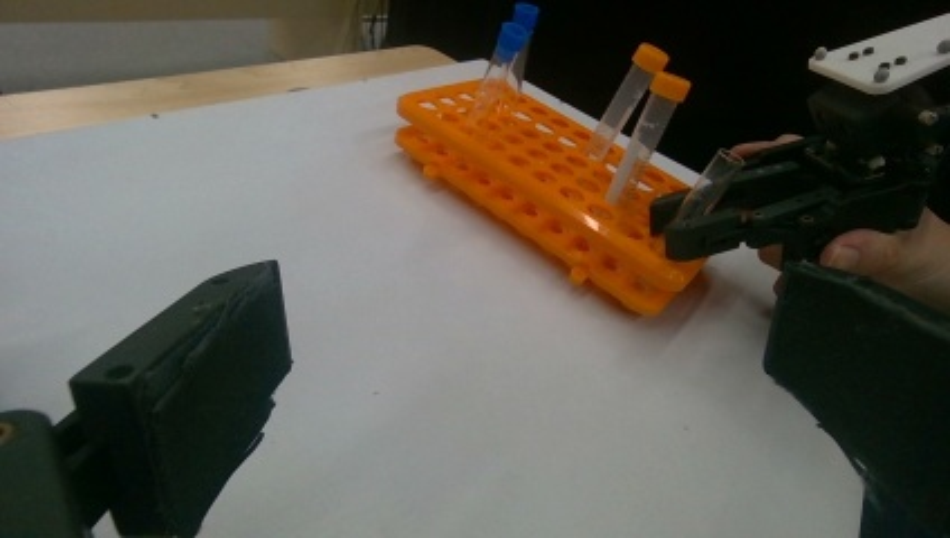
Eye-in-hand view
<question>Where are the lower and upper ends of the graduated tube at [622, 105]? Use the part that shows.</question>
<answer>[591, 157] and [656, 48]</answer>
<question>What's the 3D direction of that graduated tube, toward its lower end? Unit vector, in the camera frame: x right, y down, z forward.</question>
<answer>x=-0.32, y=0.66, z=0.68</answer>
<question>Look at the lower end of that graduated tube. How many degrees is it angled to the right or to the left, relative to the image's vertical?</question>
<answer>Left by 31°</answer>
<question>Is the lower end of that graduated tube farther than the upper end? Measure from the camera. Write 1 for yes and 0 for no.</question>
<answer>1</answer>
